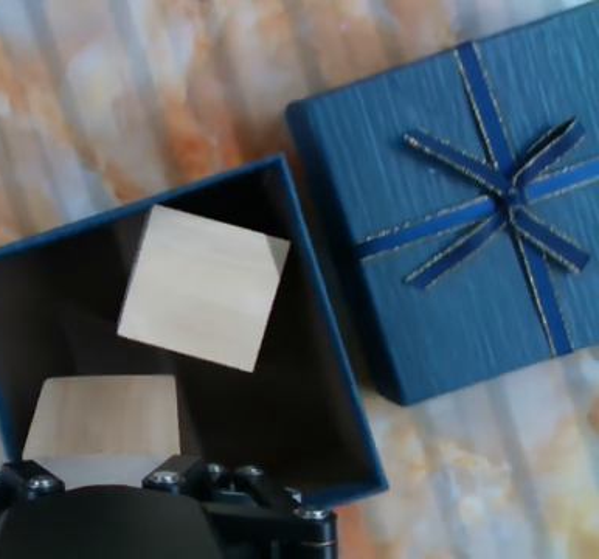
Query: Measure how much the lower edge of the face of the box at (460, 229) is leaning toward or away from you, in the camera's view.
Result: 2° away.
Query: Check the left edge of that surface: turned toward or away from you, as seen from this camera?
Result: Toward.
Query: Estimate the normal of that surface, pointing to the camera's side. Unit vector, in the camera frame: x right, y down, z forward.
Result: [0.22, 0.09, -0.97]
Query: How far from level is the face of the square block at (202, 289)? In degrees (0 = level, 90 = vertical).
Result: 2°.
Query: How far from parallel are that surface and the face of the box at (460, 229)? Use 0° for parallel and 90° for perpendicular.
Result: 3°.
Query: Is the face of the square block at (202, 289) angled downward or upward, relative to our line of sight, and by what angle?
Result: 3° down.
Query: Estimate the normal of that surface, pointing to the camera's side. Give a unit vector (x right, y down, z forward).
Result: [0.24, 0.03, -0.97]
